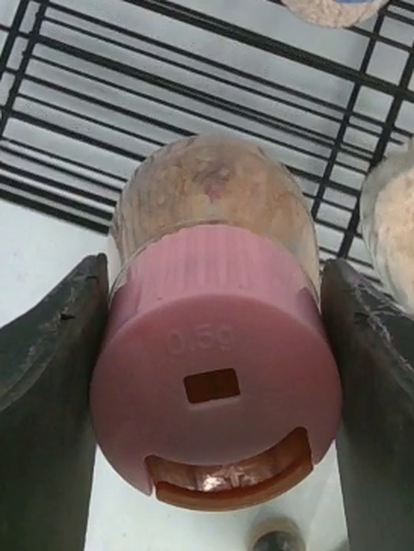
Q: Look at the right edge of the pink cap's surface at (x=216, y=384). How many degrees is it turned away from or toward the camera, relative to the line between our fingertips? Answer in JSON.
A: {"direction": "away", "degrees": 1}
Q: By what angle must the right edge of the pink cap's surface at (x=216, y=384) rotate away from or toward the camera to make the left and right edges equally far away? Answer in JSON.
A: {"turn": "away", "degrees": 1}
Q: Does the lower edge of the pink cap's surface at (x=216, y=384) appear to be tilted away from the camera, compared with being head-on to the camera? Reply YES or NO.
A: YES
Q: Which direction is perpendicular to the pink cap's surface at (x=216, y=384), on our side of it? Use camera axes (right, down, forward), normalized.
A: x=-0.02, y=0.37, z=-0.93
